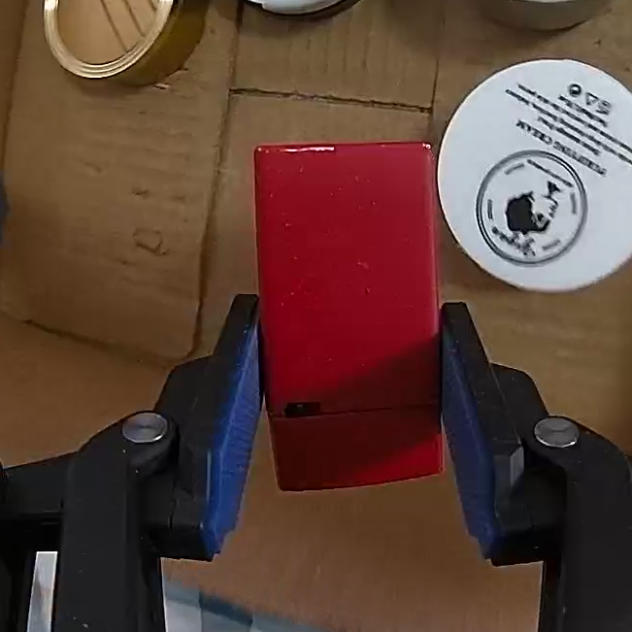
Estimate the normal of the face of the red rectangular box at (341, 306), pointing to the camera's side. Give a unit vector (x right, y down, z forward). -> (0.01, 0.23, -0.97)
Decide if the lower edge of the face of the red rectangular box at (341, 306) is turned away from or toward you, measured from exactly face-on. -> Away
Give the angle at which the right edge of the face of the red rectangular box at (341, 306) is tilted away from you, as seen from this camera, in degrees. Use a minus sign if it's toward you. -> 3
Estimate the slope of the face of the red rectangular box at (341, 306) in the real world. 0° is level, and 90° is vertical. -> 18°
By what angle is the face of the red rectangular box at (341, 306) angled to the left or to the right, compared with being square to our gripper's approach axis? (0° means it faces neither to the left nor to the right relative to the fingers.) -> 3° right
